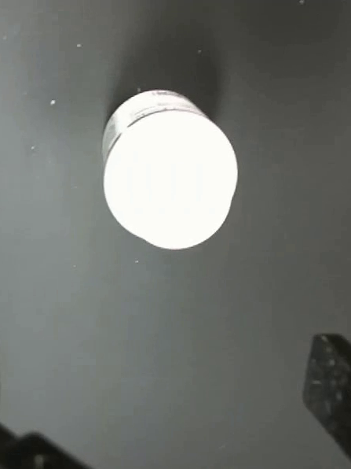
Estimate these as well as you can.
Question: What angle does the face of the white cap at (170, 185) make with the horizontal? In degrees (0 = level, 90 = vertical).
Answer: 22 deg.

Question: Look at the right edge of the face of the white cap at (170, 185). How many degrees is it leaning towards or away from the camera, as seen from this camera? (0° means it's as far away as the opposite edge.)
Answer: Away by 7 deg.

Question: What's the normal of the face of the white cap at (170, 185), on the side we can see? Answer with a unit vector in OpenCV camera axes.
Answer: [0.13, -0.01, -0.99]

